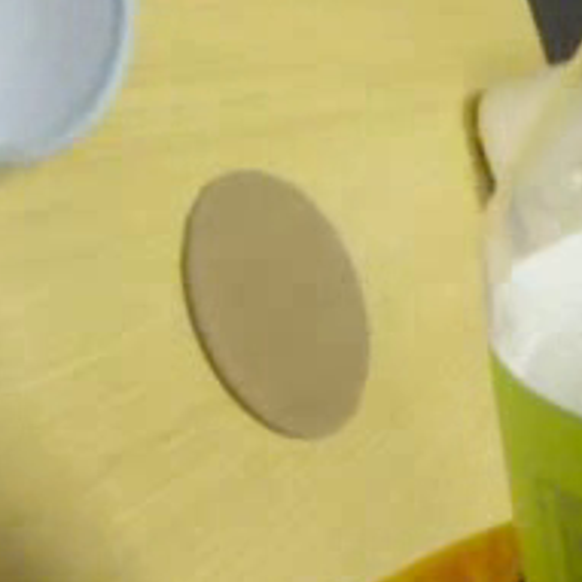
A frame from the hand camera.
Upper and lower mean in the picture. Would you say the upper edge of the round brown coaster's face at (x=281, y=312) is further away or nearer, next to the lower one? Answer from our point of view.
Further away.

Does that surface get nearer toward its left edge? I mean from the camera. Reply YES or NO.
YES

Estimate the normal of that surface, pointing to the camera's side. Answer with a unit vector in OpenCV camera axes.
(0.79, -0.27, -0.56)

